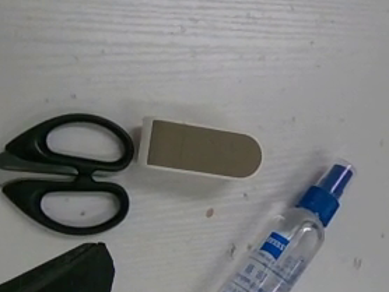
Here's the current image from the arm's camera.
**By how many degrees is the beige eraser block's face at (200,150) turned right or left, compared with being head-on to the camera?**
4 deg right

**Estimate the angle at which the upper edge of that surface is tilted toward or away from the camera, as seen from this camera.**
4 deg away

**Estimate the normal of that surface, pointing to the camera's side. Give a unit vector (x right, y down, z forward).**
(0.06, -0.08, -1.00)

